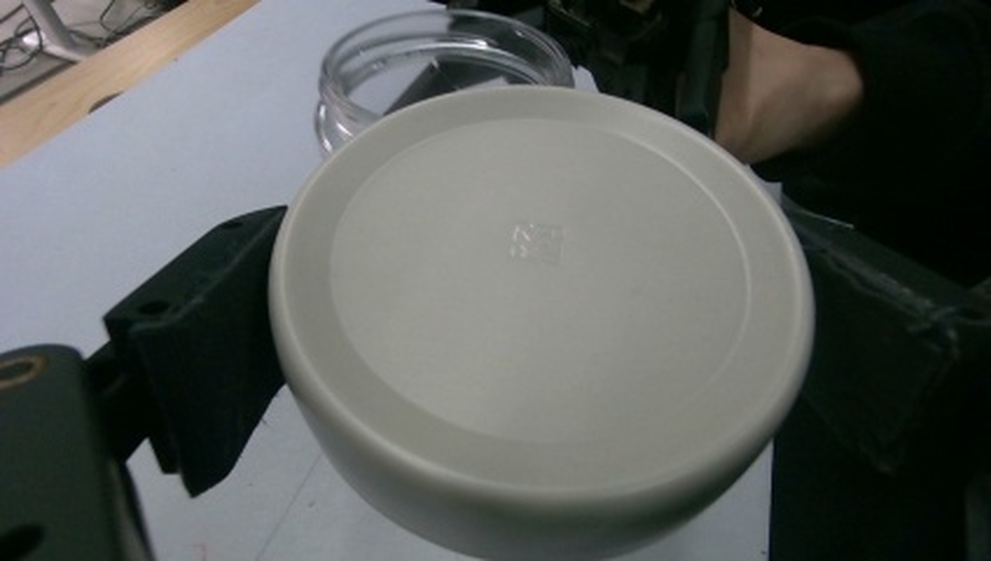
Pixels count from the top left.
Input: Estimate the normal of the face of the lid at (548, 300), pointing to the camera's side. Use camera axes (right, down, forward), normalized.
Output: x=0.01, y=-0.54, z=-0.84
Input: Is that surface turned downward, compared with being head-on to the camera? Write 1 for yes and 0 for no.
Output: 0
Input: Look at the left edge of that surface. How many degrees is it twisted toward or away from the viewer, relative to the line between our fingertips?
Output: toward the viewer by 1°
